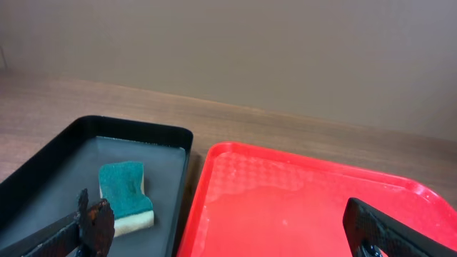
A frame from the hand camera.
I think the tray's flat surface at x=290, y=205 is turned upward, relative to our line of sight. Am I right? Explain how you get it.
Normal (right, down, forward): x=0.17, y=-0.85, z=-0.50
Result: Yes

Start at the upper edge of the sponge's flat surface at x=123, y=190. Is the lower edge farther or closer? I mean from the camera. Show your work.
Normal (right, down, forward): x=0.15, y=-0.85, z=-0.51
Result: Closer

